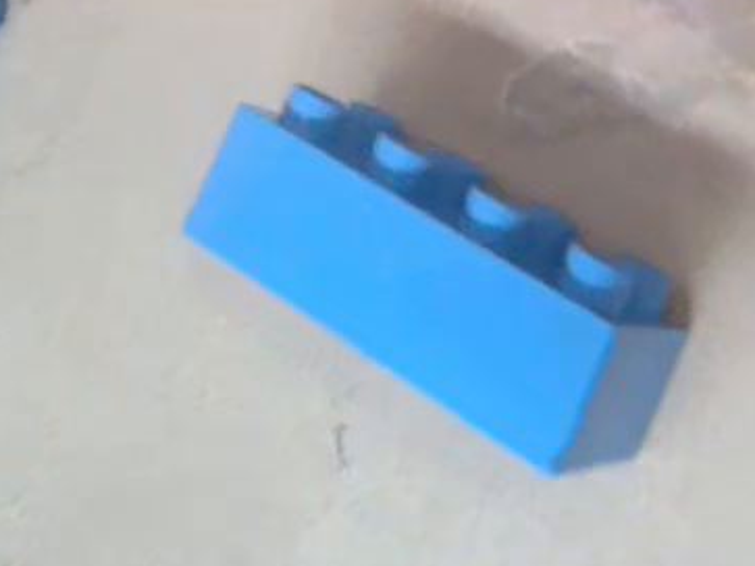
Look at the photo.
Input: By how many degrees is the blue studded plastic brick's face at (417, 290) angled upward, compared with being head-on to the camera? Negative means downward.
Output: 3
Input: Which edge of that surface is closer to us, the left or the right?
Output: the right edge
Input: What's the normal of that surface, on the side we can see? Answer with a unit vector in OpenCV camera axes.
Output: x=-0.48, y=-0.06, z=-0.88
